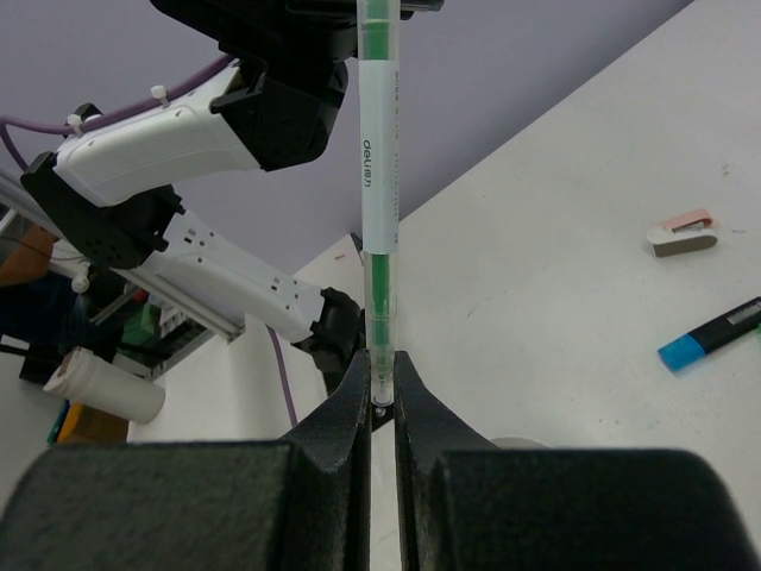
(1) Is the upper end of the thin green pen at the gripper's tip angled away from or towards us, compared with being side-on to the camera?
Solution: towards
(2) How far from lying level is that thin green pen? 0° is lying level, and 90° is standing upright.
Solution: 48°
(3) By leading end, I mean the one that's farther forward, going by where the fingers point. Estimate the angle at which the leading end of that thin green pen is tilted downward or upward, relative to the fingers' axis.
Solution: 63° up
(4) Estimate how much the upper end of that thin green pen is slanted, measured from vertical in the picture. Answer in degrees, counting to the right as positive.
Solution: 0
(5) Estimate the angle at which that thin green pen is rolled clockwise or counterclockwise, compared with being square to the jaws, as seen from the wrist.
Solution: 0°
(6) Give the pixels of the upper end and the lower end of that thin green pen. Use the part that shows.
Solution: (x=378, y=0) and (x=380, y=406)
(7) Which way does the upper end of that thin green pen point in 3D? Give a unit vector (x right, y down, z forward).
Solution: (0.00, -0.93, -0.37)
